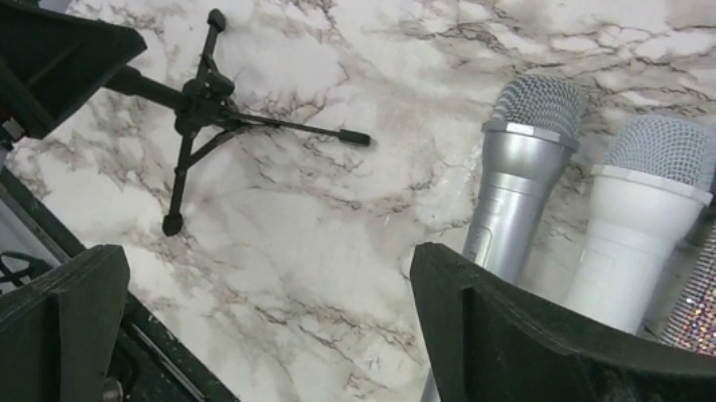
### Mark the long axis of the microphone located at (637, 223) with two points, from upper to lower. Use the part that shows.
(675, 118) and (600, 322)

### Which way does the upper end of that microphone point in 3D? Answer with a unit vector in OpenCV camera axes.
(0.24, -0.95, -0.19)

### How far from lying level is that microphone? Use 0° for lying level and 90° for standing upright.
11°

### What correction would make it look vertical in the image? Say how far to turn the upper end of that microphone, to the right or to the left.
Turn it 20° left

